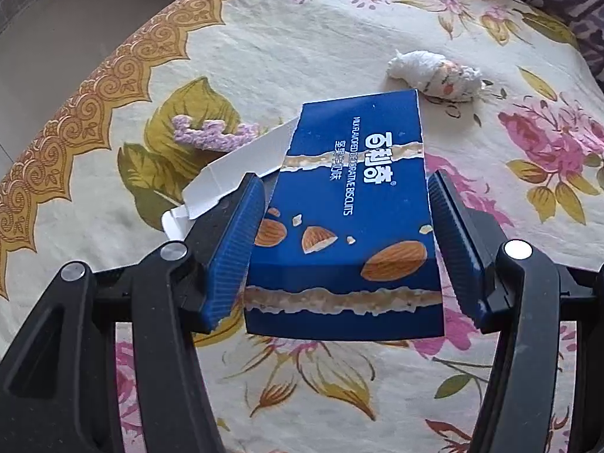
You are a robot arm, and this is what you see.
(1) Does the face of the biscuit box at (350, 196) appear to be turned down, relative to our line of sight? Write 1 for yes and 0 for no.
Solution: 0
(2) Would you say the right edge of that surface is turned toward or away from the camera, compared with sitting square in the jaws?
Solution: toward
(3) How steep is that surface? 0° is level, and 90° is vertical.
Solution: 23°
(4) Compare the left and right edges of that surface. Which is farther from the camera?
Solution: left
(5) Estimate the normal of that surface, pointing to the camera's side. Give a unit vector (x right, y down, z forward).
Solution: x=-0.26, y=-0.59, z=-0.76
